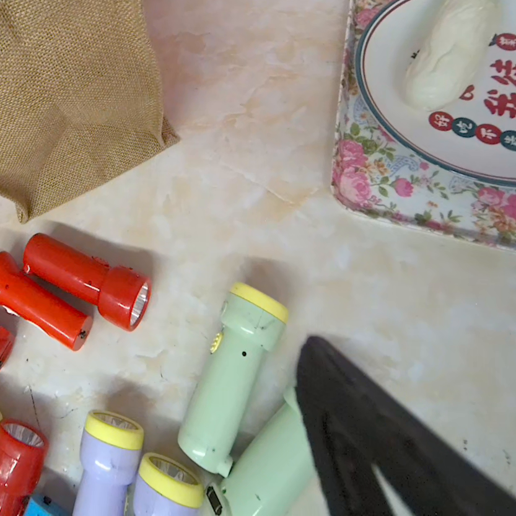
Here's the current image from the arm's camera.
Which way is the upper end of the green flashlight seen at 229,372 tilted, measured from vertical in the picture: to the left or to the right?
to the right
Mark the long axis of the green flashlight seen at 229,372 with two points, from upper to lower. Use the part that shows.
260,291 and 195,463
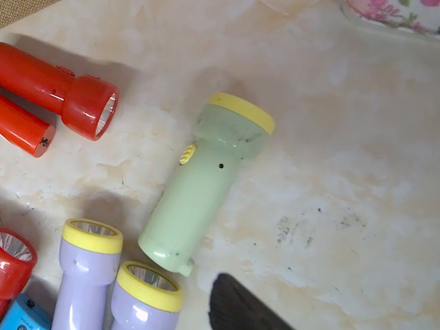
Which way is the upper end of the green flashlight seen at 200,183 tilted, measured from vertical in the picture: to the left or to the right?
to the right
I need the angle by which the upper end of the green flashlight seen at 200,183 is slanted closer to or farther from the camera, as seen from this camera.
0°
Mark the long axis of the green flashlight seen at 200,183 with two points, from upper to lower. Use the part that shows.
248,101 and 154,261
